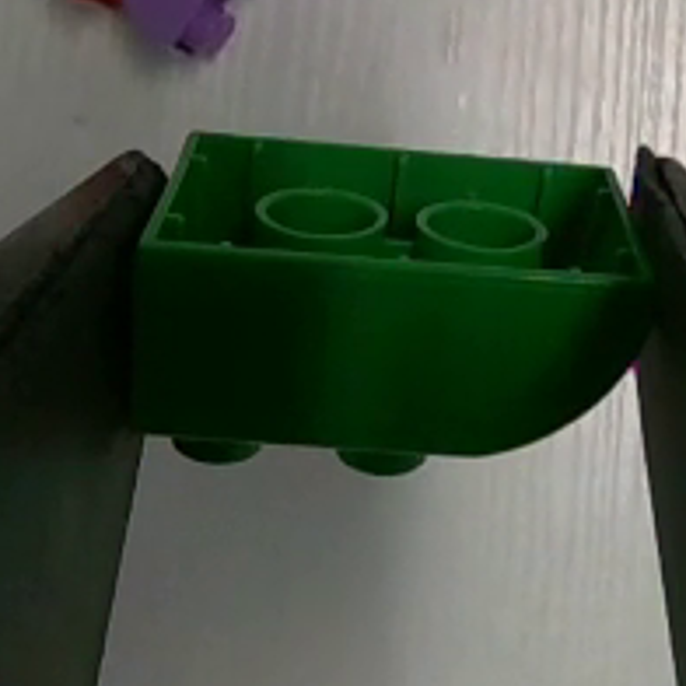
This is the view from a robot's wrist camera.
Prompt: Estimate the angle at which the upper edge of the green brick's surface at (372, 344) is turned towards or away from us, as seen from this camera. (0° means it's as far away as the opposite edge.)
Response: 31 degrees towards us.

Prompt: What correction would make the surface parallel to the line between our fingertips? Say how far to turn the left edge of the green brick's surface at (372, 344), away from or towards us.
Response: Turn it 2 degrees away from us.

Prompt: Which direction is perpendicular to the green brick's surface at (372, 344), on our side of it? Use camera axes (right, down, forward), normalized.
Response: x=-0.04, y=0.51, z=-0.86

